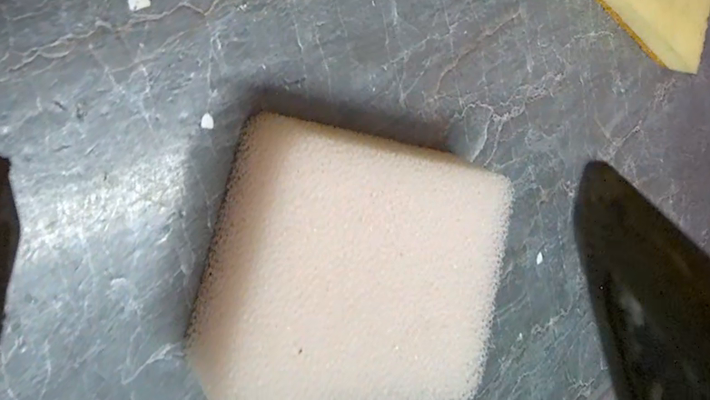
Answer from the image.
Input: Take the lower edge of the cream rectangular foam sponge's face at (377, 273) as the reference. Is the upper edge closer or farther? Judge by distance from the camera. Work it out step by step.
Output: Normal (right, down, forward): x=0.62, y=0.34, z=-0.71
Result: Closer
